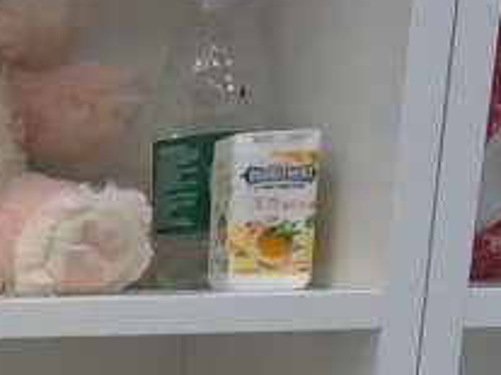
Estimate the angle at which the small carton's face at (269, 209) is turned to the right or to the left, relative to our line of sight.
17 degrees right

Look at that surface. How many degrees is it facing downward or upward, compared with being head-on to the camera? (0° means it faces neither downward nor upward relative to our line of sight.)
3 degrees up

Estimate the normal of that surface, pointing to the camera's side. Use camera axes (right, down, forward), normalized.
x=0.28, y=-0.07, z=-0.96

